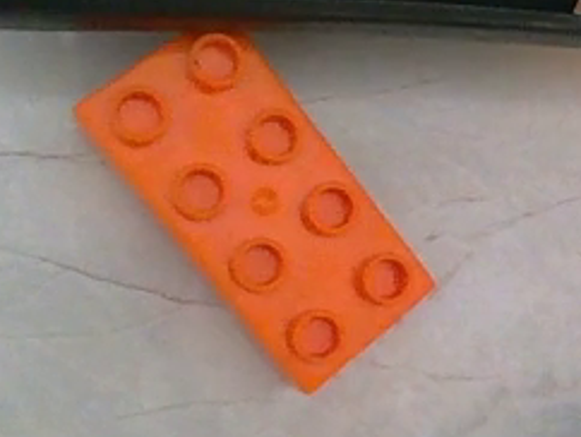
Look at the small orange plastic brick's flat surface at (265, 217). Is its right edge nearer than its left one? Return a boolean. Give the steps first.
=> Normal (right, down, forward): (0.18, -0.10, -0.98)
Result: false
